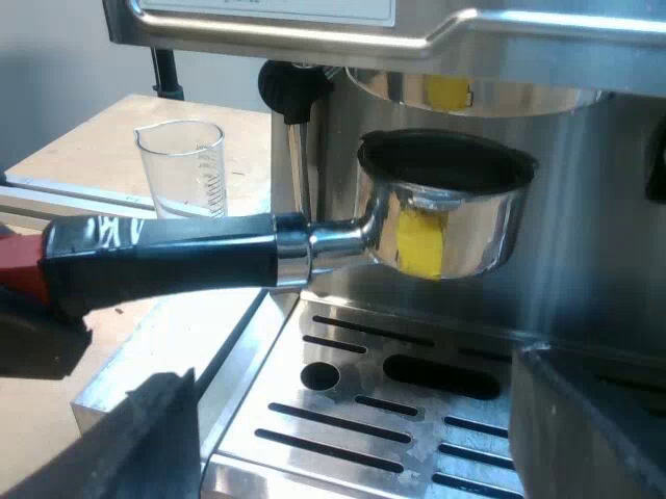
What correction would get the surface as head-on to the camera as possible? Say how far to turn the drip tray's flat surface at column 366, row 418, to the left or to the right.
turn it 2 deg to the left
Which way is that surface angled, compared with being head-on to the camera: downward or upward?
upward
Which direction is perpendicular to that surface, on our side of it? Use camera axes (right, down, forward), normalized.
x=-0.01, y=-0.82, z=-0.57
